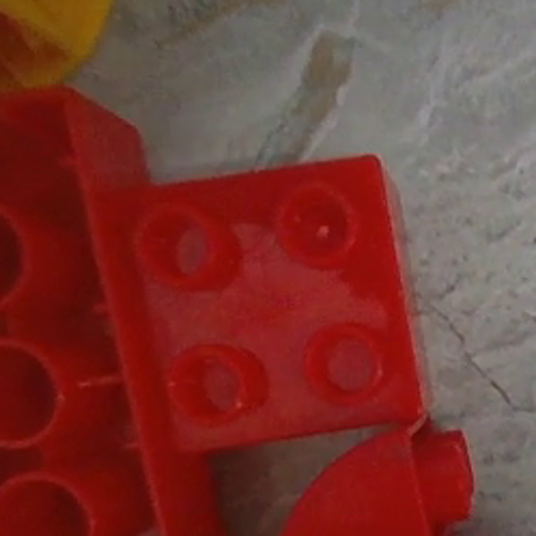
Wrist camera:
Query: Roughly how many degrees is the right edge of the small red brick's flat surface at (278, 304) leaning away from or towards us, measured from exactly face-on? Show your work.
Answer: Normal (right, down, forward): [-0.23, -0.07, -0.97]
Result: Towards by 13 degrees.
